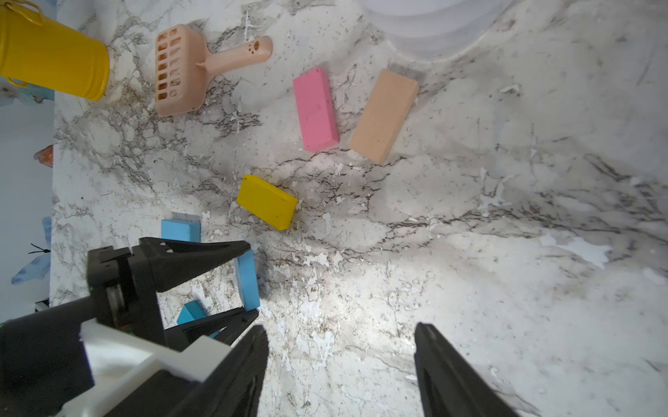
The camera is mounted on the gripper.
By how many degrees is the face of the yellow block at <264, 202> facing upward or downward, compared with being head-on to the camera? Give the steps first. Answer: Normal (right, down, forward): (-0.42, 0.04, -0.91)
Result: Downward by 1°.
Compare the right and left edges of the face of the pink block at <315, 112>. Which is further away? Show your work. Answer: Normal (right, down, forward): (-0.40, 0.02, -0.92)
Result: The left edge.
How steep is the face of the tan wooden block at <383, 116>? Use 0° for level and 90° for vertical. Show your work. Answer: Normal (right, down, forward): (-0.43, 0.02, -0.90)
Up: (-0.42, 0.03, -0.91)
Result: 1°.
